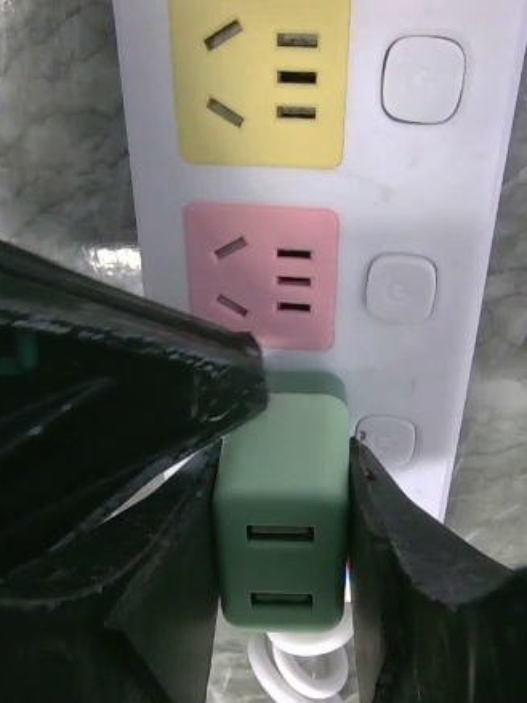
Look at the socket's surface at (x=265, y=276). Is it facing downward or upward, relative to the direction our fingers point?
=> upward
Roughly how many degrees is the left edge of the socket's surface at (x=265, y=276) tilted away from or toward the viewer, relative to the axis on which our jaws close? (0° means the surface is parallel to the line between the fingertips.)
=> away from the viewer by 6°
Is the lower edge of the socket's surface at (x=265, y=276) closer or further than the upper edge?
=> further
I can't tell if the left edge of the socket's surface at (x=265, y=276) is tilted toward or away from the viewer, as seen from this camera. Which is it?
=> away from the viewer
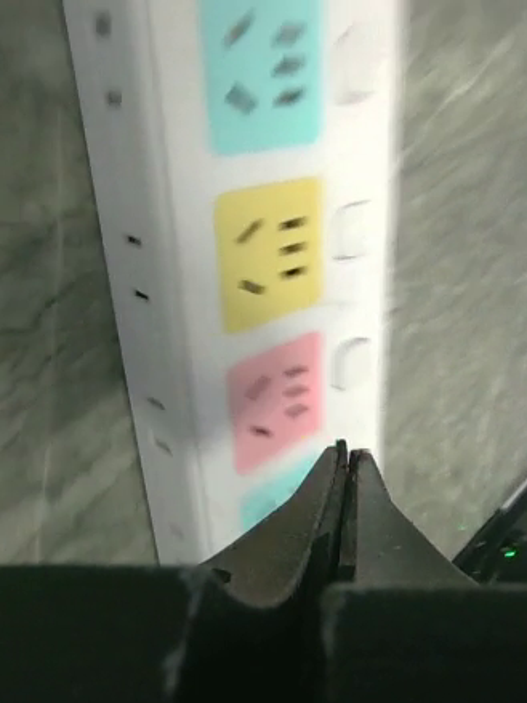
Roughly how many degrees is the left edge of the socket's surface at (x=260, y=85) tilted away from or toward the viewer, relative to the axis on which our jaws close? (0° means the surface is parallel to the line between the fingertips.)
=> toward the viewer by 51°
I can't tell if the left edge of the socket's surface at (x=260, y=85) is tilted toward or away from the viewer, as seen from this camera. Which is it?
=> toward the viewer
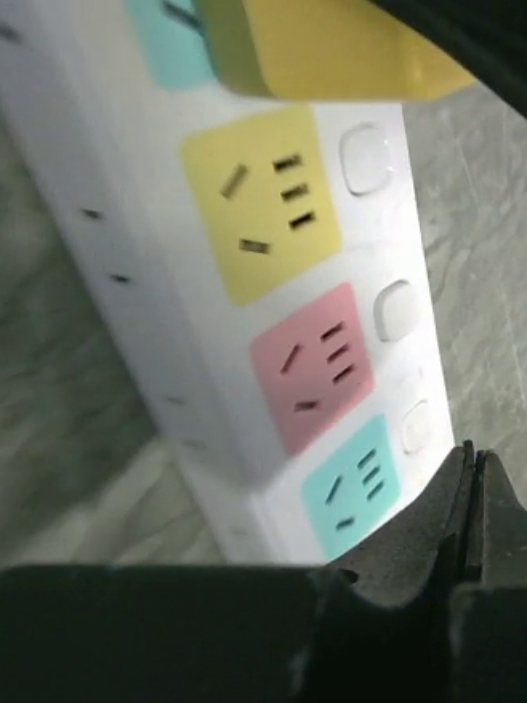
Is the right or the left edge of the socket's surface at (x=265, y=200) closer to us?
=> the left edge
